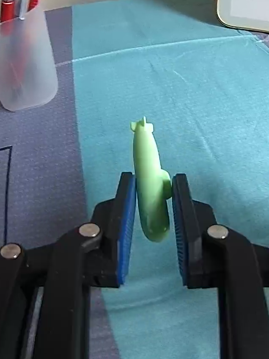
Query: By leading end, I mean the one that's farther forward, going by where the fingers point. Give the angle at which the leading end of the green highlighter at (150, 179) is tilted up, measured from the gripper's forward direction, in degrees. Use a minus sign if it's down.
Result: 36
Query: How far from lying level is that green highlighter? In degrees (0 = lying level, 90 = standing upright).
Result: 6°
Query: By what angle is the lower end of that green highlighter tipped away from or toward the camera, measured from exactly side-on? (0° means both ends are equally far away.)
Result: Toward the camera by 26°
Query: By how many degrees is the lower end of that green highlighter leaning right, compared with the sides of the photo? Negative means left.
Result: 8
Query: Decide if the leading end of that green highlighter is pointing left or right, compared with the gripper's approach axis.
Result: Left
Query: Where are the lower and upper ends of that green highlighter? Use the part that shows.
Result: (158, 241) and (141, 117)
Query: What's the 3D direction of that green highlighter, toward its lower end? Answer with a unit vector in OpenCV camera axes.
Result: [0.09, 0.91, -0.41]
